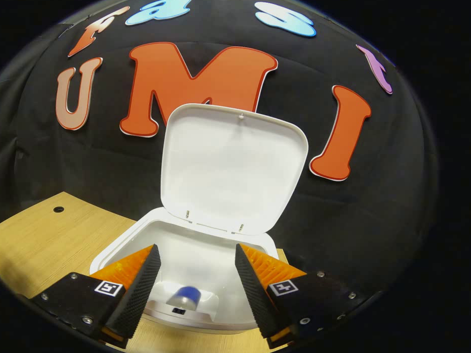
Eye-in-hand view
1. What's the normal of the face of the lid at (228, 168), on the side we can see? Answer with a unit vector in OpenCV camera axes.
x=-0.08, y=0.35, z=-0.93
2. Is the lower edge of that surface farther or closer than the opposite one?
farther
